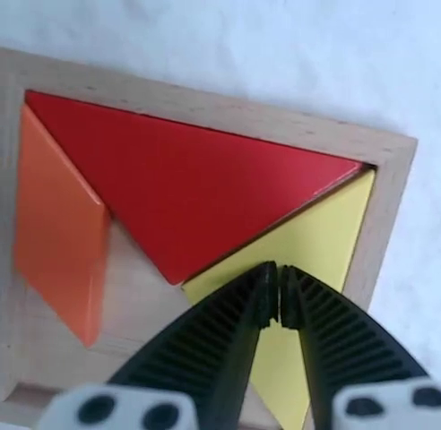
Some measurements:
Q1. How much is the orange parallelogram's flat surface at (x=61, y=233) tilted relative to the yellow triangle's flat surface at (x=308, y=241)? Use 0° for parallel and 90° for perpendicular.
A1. 2 degrees

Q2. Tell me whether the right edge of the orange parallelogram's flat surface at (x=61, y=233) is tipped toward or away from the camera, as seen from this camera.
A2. toward

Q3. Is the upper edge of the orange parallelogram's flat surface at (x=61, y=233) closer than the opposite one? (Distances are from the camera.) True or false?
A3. true

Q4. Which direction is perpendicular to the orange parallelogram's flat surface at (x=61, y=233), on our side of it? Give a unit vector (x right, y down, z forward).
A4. (-0.20, 0.27, -0.94)

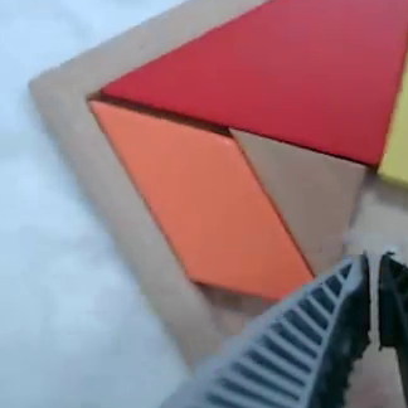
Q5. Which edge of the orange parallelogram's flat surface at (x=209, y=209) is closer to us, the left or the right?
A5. right

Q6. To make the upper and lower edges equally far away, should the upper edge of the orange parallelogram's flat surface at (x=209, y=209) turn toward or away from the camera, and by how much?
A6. turn it toward the camera by 1 degree

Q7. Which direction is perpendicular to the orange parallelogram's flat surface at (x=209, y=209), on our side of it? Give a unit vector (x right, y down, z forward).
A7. (-0.27, -0.02, -0.96)

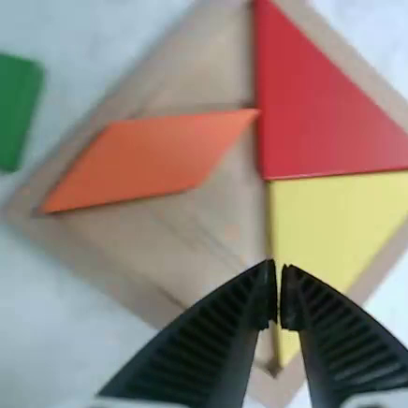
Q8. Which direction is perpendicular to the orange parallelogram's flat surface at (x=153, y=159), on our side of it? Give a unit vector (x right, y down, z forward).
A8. (-0.06, -0.07, -1.00)

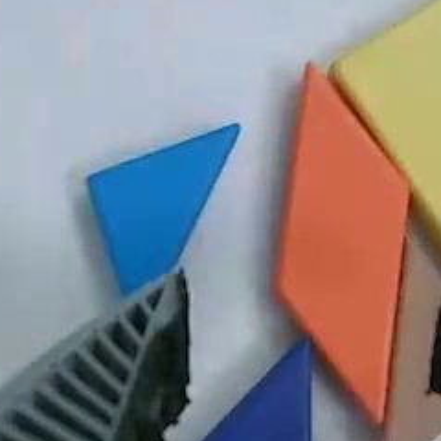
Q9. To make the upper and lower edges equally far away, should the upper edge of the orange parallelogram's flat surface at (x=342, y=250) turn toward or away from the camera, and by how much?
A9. turn it toward the camera by 4 degrees

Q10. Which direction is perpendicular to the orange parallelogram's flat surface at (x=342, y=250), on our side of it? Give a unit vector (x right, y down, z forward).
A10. (0.01, -0.11, -0.99)

